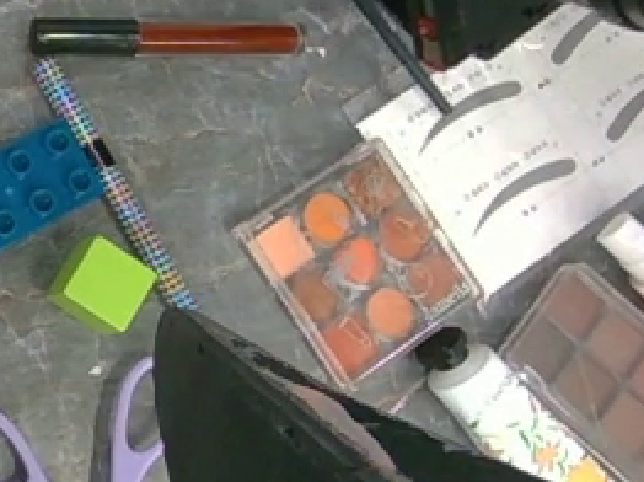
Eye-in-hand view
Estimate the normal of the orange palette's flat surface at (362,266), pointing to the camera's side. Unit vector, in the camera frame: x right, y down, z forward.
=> [0.48, -0.15, -0.87]
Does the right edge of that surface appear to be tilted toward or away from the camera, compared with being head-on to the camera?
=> away from the camera
